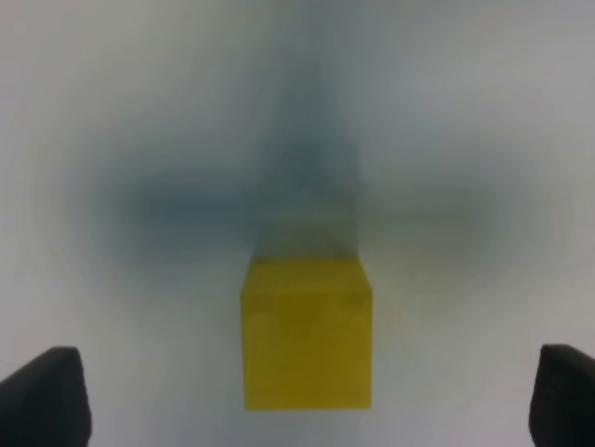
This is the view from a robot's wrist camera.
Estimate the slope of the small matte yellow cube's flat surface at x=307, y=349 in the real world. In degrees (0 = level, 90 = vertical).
2°
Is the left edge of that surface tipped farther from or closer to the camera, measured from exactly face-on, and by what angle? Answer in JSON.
{"direction": "farther", "degrees": 2}
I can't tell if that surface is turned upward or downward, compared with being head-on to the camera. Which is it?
down
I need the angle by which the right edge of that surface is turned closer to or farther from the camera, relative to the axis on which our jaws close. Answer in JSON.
{"direction": "closer", "degrees": 2}
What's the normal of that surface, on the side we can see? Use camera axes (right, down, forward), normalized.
[-0.05, 0.16, -0.99]
